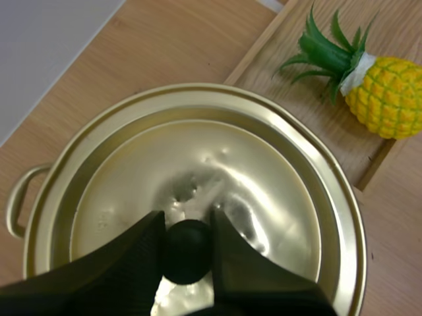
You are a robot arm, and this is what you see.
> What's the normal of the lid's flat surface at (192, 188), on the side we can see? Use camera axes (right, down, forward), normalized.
(-0.06, -0.08, -0.99)
